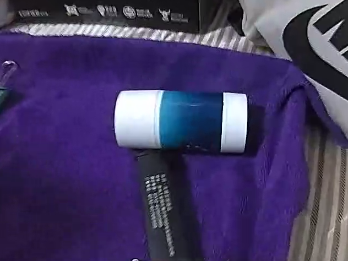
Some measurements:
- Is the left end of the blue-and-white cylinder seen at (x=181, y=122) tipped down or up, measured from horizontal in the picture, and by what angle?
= up by 3°
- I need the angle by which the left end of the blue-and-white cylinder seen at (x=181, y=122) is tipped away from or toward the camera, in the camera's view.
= away by 6°
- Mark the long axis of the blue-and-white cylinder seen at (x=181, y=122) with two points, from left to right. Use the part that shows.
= (x=113, y=119) and (x=248, y=127)
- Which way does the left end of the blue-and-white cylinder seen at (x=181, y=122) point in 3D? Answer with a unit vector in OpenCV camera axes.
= (-0.99, -0.05, 0.12)
